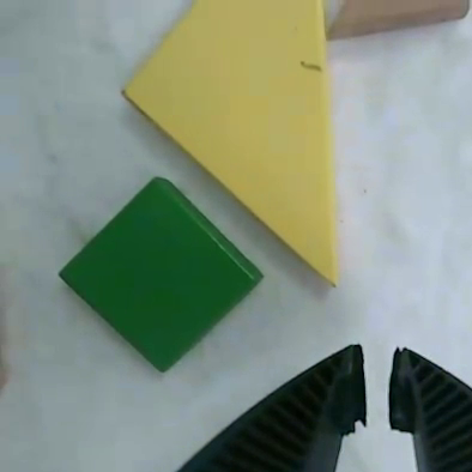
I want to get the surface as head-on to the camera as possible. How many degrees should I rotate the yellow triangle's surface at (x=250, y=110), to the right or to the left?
Turn it 12° to the right.
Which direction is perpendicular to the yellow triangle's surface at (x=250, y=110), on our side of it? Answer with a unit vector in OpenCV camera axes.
[-0.24, 0.07, -0.97]
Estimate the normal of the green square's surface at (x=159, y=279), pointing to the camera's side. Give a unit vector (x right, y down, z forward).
[-0.26, 0.09, -0.96]
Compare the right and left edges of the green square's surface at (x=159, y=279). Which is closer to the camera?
The right edge.
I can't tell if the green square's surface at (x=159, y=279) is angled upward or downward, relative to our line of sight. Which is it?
Downward.
